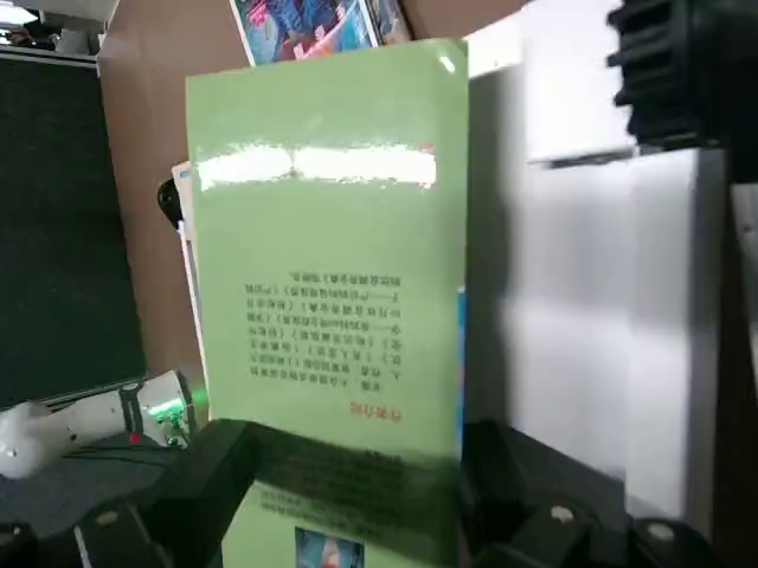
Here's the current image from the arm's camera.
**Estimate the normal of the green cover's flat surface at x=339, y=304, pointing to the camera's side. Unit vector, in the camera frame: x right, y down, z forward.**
[-0.38, 0.12, -0.92]

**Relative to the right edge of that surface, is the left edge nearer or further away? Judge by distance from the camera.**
Further away.

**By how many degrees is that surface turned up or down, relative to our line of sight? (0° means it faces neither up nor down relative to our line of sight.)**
Down by 10°.

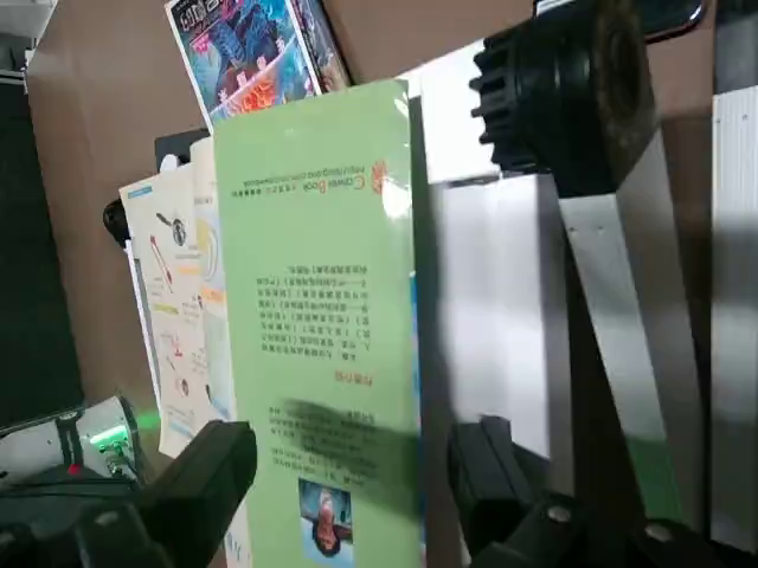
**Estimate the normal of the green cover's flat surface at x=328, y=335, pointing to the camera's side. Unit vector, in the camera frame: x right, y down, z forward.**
[-0.50, 0.12, -0.86]

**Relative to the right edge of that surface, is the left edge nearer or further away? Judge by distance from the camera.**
Further away.

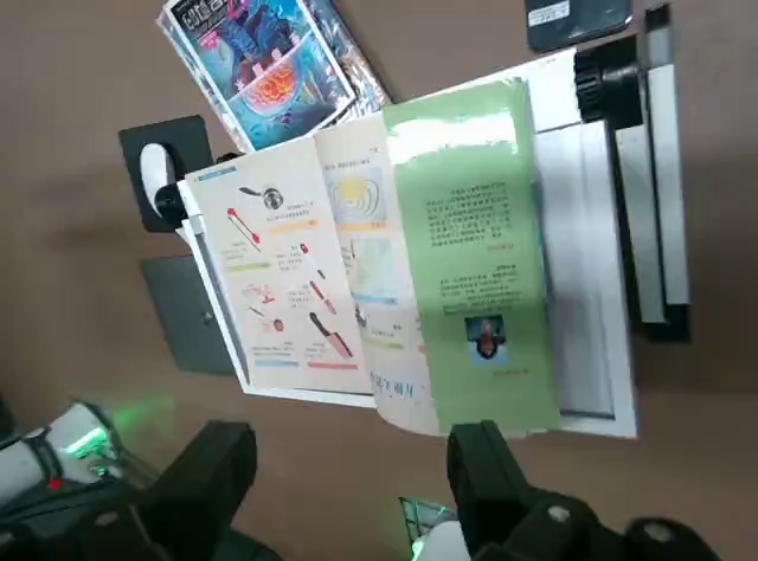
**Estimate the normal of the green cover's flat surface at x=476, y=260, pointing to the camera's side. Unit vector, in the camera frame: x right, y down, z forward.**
[-0.26, 0.25, -0.93]

